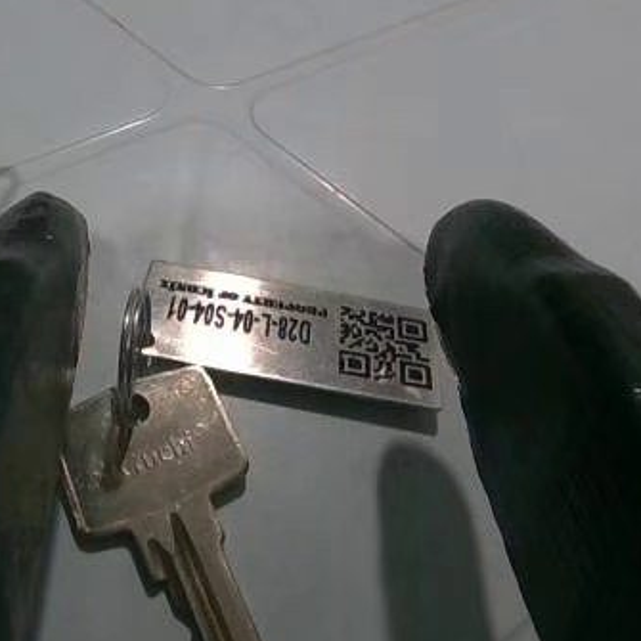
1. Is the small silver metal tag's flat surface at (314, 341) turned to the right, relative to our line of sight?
yes
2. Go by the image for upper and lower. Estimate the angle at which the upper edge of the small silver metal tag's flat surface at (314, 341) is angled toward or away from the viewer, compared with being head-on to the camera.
away from the viewer by 35 deg
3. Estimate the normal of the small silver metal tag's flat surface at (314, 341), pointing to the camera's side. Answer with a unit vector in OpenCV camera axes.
x=0.20, y=-0.58, z=-0.79
